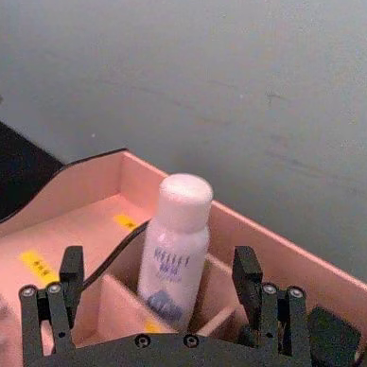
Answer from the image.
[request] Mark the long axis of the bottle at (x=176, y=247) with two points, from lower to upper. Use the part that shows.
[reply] (x=162, y=327) and (x=188, y=174)
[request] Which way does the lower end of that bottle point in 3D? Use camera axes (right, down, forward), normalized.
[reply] [-0.15, 0.90, 0.40]
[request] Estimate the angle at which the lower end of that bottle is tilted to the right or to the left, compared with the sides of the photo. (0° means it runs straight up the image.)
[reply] left by 9°
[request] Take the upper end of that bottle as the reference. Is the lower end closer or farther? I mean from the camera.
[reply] farther
